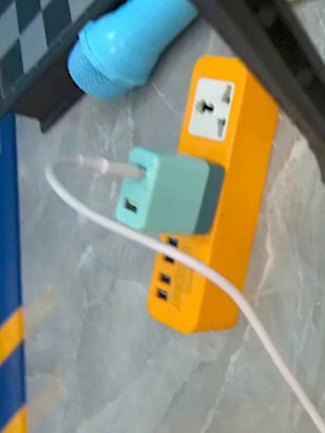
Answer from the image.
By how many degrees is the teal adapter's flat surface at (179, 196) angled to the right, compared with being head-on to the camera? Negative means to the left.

34

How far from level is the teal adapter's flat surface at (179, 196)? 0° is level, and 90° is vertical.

90°.

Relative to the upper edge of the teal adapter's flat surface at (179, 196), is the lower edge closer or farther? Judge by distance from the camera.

Farther.

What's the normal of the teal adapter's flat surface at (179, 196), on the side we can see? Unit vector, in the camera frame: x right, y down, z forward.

[0.52, 0.26, -0.81]

